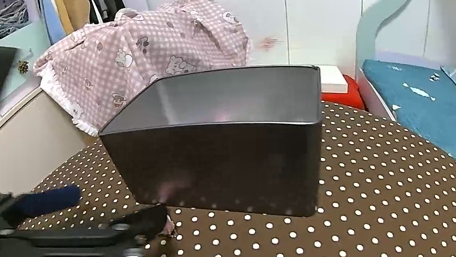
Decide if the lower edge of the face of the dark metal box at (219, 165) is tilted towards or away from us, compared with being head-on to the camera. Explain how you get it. Normal (right, down, forward): x=-0.27, y=0.53, z=-0.80
Result: away from us
